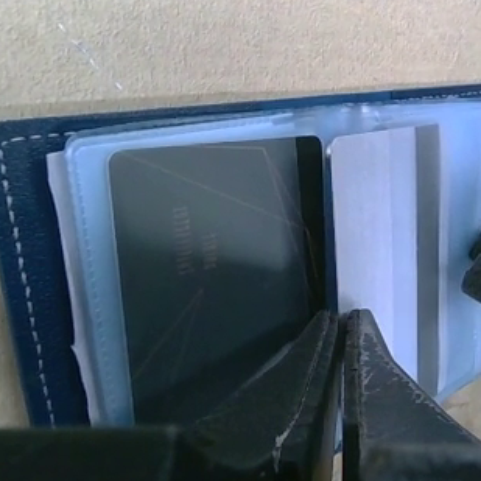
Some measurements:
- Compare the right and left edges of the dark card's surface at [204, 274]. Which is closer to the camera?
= Left
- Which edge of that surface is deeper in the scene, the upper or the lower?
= Lower
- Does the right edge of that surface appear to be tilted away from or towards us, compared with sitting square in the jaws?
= Away
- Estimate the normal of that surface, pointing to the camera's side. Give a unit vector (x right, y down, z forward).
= [0.52, 0.17, -0.84]
